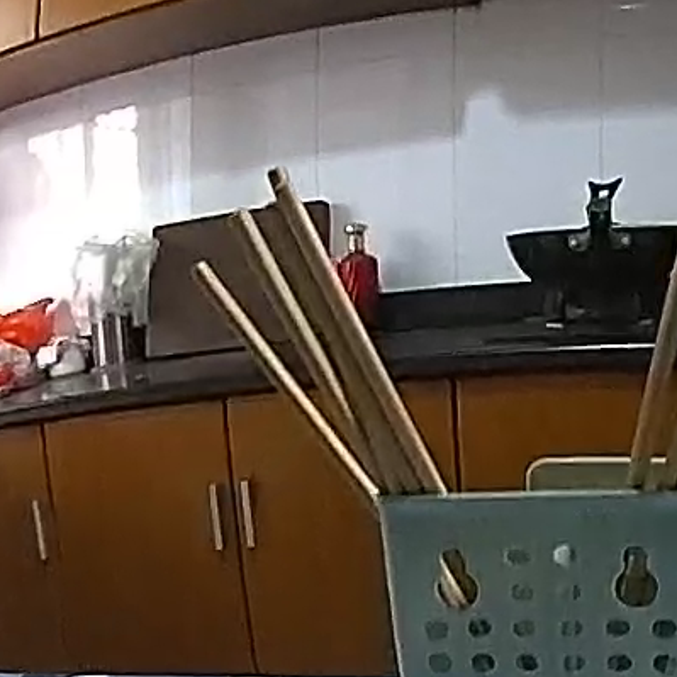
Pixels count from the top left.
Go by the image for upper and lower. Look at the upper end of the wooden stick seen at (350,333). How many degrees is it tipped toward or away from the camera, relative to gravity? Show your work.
Ends: upper (270,169); lower (435,497)
Axis, lower to upper (right, down, forward): x=-0.45, y=-0.85, z=-0.27
Up: x=-0.07, y=-1.00, z=-0.02
Result: toward by 17 degrees

